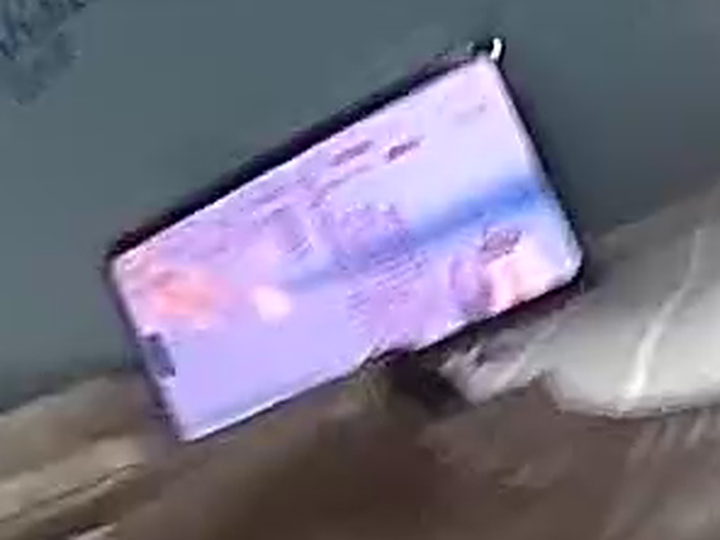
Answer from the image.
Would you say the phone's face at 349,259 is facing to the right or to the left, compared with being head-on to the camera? to the left
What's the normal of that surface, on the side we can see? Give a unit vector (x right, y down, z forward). x=-0.47, y=0.13, z=-0.87
